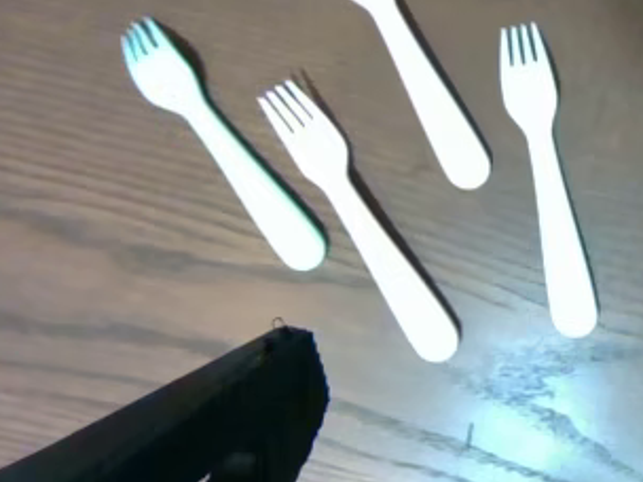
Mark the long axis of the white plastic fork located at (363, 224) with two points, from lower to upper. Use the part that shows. (447, 359) and (278, 85)
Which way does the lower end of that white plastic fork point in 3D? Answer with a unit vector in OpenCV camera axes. x=0.50, y=0.85, z=-0.17
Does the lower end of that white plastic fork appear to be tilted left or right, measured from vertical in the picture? Right.
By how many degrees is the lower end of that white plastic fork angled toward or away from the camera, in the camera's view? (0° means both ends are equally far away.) Toward the camera by 10 degrees.
